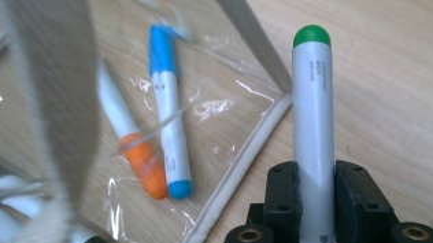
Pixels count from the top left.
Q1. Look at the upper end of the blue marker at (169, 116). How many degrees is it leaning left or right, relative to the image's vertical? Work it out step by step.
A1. Ends: upper (156, 25); lower (182, 198)
Result: 9 deg left

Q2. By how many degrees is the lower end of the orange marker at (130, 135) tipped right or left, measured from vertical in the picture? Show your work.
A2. Ends: lower (162, 198); upper (93, 62)
Result: 27 deg right

